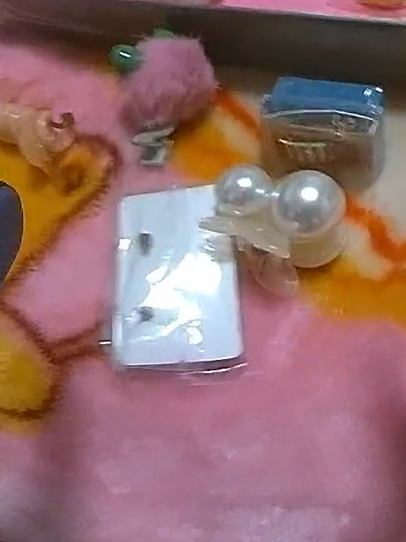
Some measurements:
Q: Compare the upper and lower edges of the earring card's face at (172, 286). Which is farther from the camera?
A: the upper edge
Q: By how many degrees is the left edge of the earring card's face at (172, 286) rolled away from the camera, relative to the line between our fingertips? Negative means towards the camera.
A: 11
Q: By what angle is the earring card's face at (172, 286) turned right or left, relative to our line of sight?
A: left by 16 deg
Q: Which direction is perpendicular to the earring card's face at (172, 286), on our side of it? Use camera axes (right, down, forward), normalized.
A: x=-0.22, y=-0.29, z=-0.93
